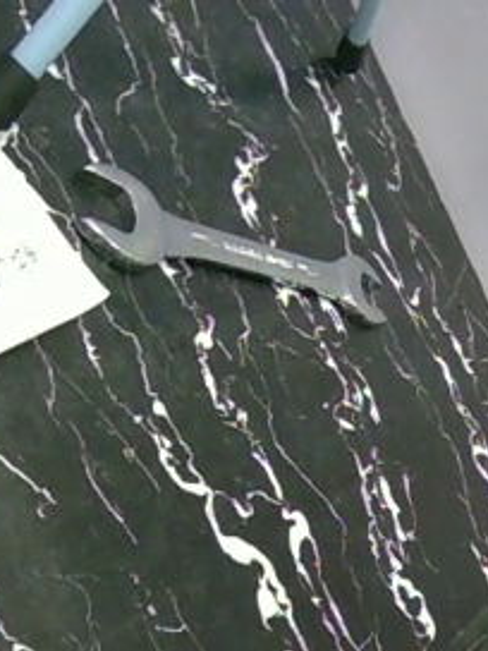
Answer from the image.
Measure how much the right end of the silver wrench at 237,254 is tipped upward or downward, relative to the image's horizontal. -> Down by 14 deg
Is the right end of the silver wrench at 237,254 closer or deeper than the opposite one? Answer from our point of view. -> Deeper
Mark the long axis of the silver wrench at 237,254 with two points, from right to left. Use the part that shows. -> 391,294 and 74,212
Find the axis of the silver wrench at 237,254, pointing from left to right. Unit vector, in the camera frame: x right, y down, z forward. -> (0.64, 0.10, 0.76)
